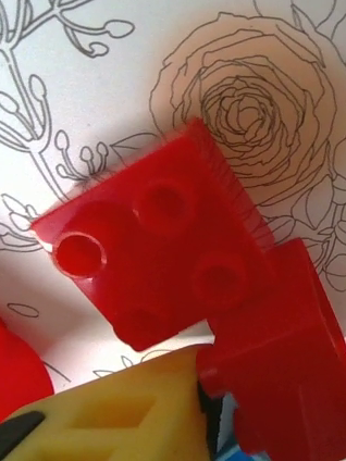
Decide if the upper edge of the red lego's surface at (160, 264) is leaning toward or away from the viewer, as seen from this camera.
Toward
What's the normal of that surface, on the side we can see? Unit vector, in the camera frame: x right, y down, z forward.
x=-0.09, y=0.36, z=-0.93
